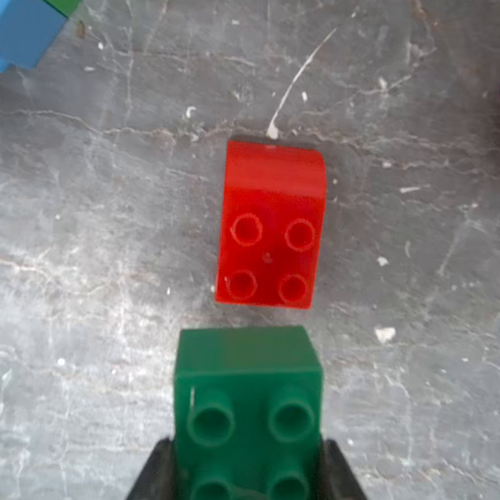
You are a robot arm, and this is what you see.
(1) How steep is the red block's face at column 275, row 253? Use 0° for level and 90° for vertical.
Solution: 1 deg
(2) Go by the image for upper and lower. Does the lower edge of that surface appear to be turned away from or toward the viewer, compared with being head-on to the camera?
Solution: away
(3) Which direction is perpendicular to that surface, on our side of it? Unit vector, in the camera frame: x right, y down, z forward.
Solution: [0.06, 0.26, -0.96]
